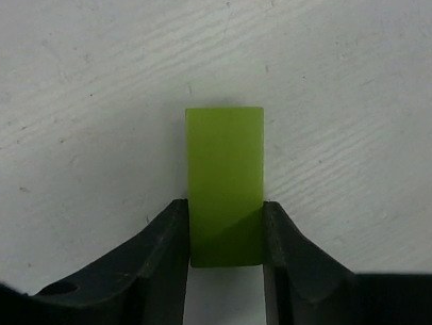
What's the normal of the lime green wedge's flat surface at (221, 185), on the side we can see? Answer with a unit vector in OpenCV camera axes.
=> [0.03, 0.12, -0.99]
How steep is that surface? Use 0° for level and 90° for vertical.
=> 3°
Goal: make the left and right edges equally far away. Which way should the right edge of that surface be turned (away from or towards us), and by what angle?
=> Turn it towards us by 3°
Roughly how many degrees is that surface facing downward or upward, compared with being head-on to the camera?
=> Downward by 10°
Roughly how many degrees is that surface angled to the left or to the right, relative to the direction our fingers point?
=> To the right by 6°
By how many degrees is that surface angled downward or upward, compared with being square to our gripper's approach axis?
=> Upward by 41°
